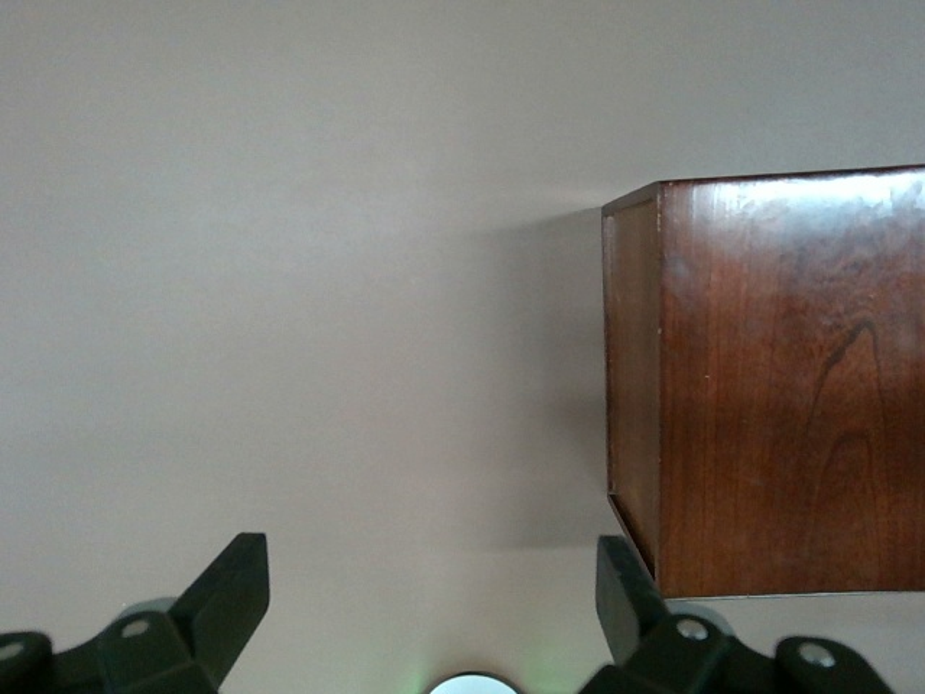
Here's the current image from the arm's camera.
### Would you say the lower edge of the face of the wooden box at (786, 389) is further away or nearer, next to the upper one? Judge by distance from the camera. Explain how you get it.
Normal (right, down, forward): (-0.04, 0.15, -0.99)
Result: further away

